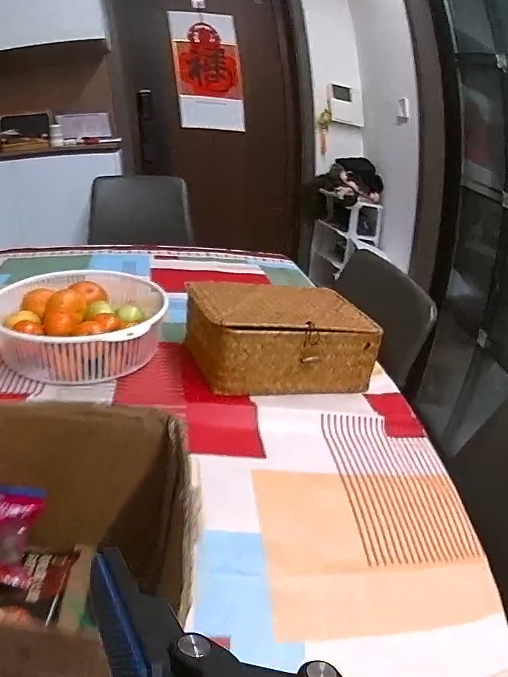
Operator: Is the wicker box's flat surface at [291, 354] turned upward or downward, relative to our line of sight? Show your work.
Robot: Normal (right, down, forward): (0.37, 0.40, -0.84)
Result: Downward
